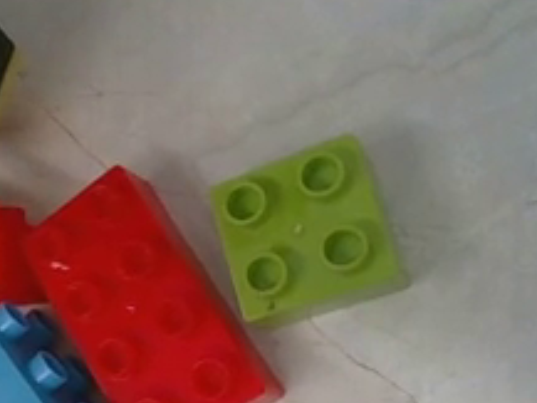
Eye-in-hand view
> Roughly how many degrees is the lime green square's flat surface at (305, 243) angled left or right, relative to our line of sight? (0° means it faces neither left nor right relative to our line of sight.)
11° left.
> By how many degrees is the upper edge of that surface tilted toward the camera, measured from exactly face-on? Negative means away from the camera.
-9
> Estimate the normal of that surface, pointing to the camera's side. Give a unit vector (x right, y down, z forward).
[-0.23, -0.19, -0.95]
